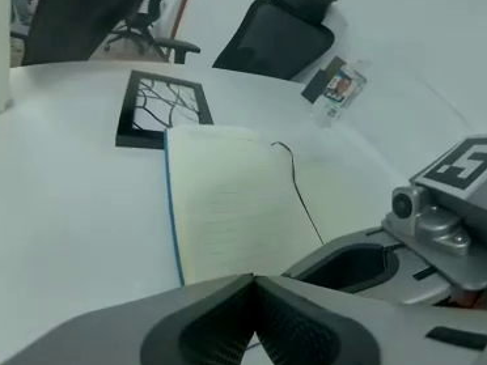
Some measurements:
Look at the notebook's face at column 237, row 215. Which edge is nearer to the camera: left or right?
The left edge

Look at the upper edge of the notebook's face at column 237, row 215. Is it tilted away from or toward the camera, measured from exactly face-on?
Away

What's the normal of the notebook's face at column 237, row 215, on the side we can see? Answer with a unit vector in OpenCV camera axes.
[0.42, -0.61, -0.67]

